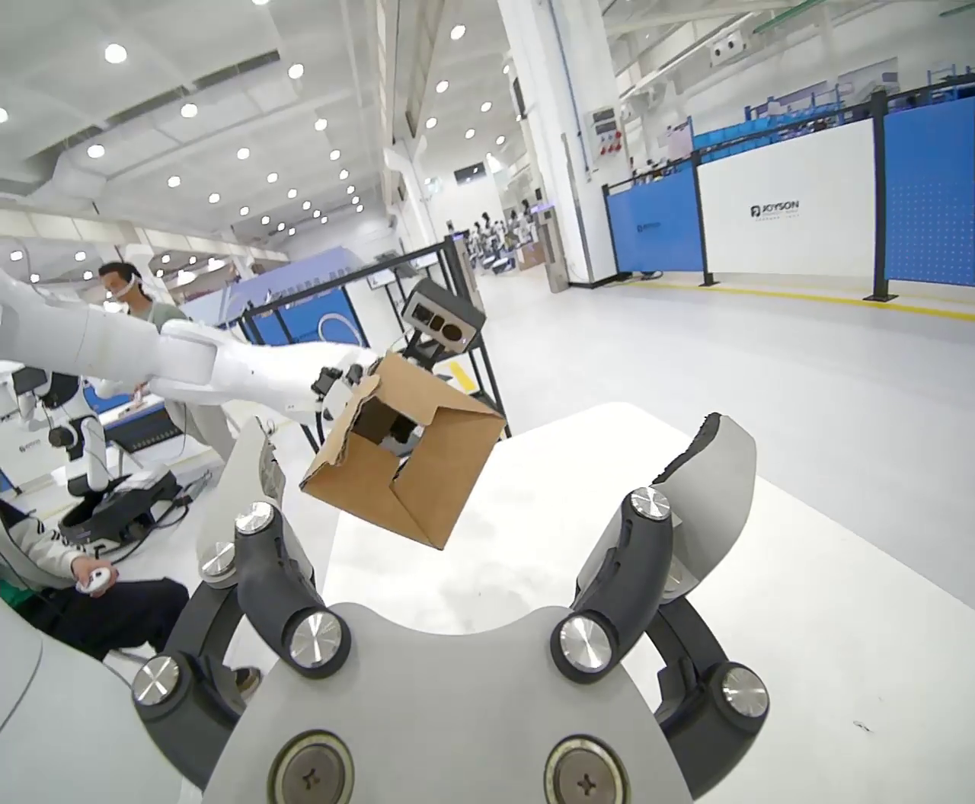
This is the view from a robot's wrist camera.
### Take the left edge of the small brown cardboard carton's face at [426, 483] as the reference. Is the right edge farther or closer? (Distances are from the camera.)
farther

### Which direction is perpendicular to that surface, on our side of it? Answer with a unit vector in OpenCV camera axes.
[0.30, -0.14, -0.94]

